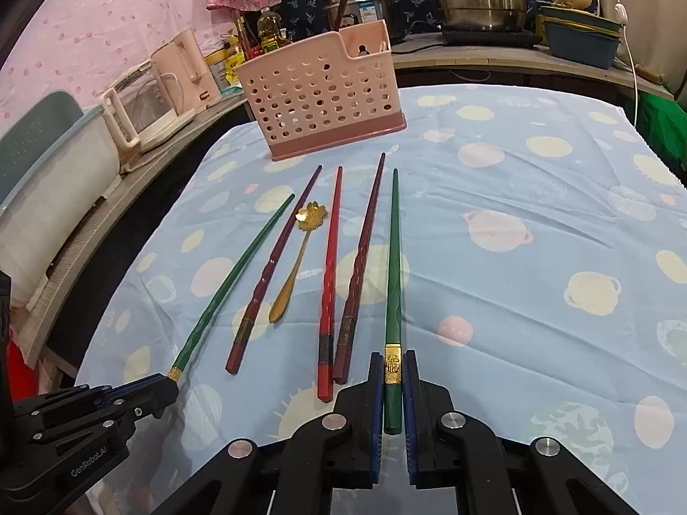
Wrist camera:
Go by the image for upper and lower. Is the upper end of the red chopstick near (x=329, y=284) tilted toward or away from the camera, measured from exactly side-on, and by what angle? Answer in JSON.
{"direction": "away", "degrees": 49}

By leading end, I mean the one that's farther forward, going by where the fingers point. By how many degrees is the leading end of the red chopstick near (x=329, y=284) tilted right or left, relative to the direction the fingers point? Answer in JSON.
{"direction": "left", "degrees": 6}

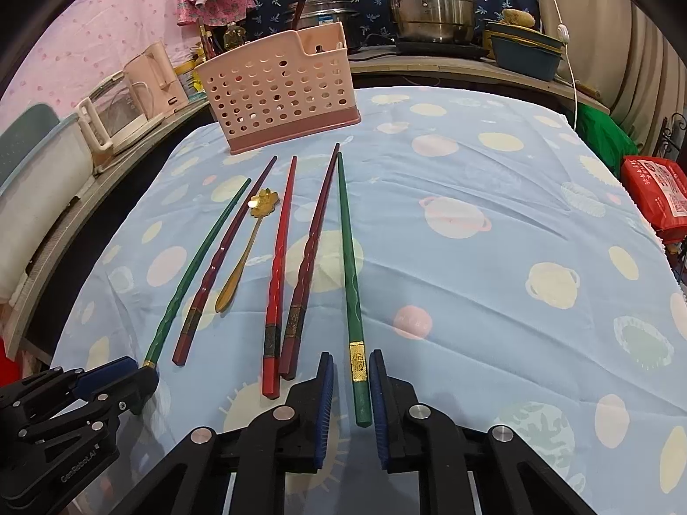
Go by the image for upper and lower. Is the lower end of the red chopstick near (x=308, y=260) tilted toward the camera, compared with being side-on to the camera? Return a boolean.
True

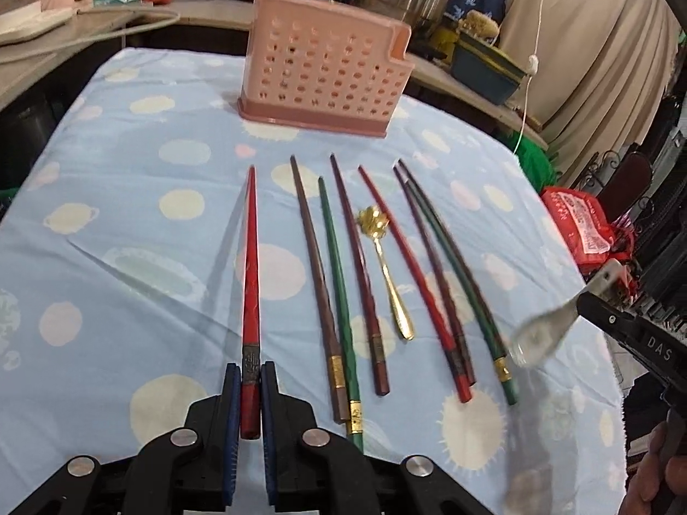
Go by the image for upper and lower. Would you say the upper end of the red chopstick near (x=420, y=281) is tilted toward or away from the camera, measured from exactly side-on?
Away.

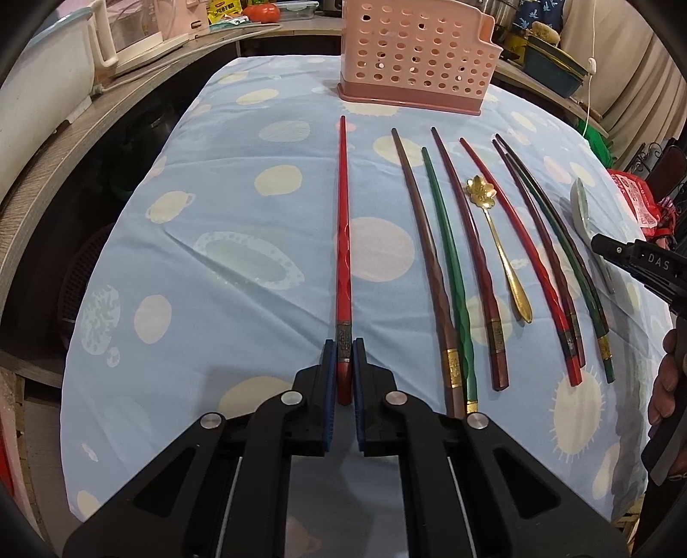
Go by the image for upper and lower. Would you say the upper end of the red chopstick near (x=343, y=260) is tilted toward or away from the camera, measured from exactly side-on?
Away.

